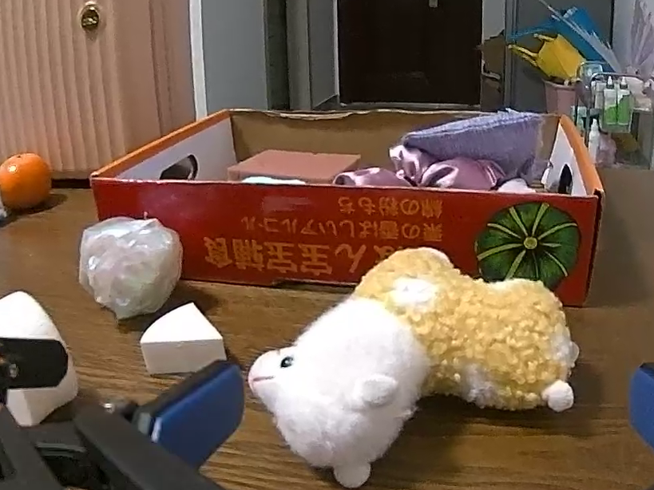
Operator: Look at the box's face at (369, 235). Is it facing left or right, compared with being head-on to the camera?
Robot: left
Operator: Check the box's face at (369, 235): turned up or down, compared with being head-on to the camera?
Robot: down
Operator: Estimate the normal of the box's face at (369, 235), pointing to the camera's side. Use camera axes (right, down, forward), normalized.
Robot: [-0.27, 0.44, -0.86]
